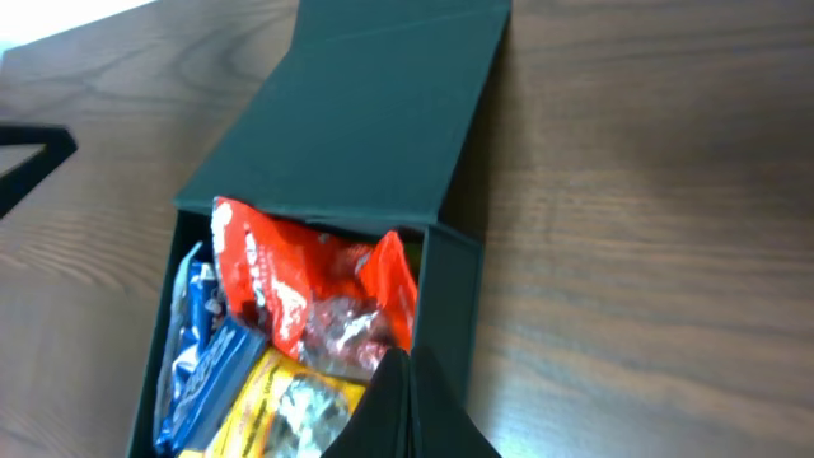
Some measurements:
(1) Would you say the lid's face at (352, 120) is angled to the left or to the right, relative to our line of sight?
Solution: left
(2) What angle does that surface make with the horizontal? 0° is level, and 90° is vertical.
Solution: 27°
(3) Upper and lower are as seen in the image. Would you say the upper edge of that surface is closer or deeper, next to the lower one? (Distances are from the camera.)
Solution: deeper
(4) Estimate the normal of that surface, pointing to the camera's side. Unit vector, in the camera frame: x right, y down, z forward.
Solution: (-0.33, -0.60, -0.73)
